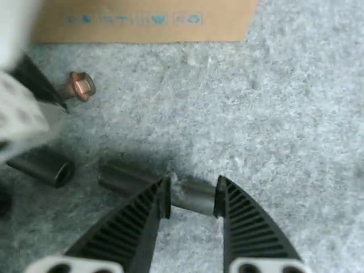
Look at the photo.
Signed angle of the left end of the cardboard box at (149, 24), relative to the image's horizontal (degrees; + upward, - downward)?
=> 0
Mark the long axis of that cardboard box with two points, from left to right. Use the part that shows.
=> (30, 25) and (255, 23)
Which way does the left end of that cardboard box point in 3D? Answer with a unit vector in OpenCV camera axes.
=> (-1.00, 0.03, -0.03)
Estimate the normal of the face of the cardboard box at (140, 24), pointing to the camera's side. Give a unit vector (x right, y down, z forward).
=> (0.04, 0.97, -0.23)
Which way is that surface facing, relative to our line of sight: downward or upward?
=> Down
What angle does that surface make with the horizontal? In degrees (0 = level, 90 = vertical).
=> 88°
